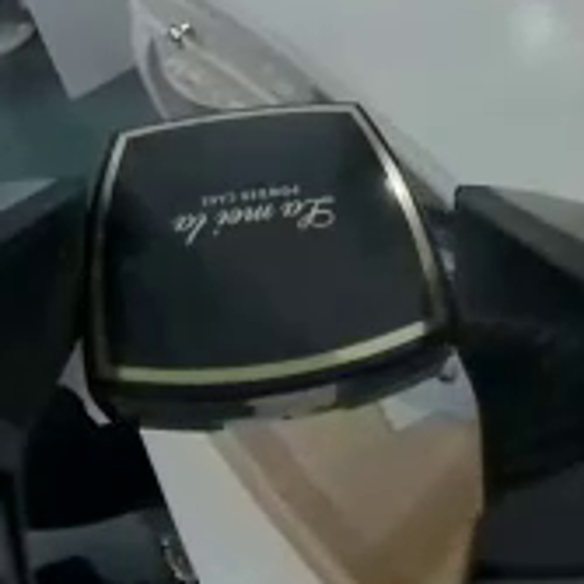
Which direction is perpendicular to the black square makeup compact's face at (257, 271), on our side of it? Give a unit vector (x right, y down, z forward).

x=-0.04, y=-0.33, z=-0.94

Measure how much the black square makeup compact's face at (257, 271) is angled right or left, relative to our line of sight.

left by 6 degrees

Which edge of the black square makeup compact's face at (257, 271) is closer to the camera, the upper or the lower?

the lower edge

